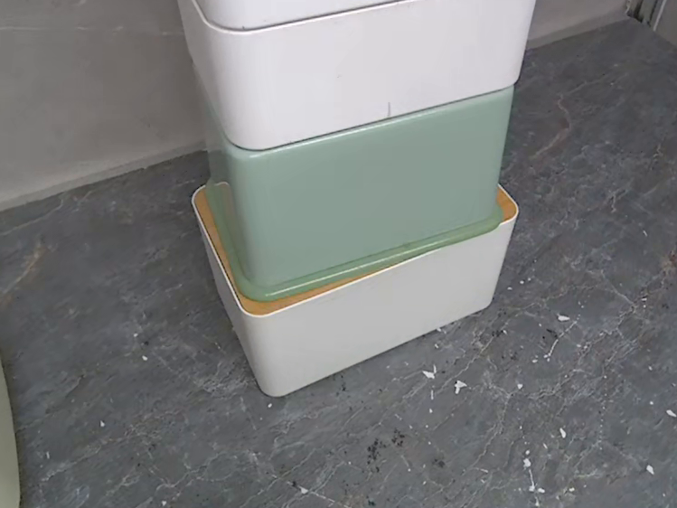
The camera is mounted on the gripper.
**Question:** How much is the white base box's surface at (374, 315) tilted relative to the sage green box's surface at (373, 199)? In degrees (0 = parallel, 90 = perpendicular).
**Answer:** 4°

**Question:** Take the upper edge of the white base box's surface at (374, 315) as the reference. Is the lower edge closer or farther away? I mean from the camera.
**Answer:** Farther away

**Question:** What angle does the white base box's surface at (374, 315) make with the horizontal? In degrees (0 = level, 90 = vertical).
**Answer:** 89°

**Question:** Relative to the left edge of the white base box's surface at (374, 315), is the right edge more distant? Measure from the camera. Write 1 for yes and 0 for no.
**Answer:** 1

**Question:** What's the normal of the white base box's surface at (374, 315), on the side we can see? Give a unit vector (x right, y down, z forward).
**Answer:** [0.42, 0.64, -0.64]

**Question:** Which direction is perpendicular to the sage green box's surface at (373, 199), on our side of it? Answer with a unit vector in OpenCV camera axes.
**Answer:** [0.36, 0.64, -0.68]

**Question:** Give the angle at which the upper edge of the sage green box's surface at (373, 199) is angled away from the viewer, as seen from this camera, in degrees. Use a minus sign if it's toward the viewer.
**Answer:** -39

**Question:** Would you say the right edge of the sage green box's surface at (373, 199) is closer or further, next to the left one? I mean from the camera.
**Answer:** Further

